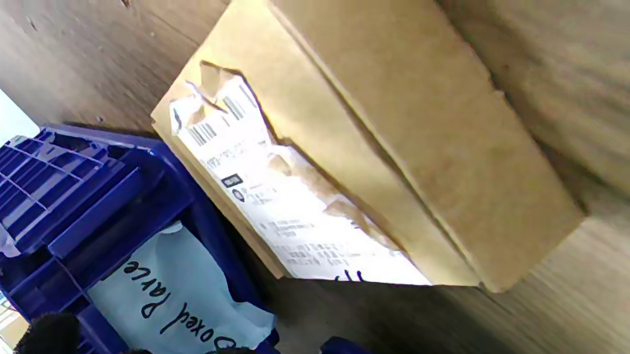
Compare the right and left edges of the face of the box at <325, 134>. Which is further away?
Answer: Left.
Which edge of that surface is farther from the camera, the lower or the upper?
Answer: Lower.
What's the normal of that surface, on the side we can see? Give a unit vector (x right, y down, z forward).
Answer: (-0.63, 0.59, -0.50)
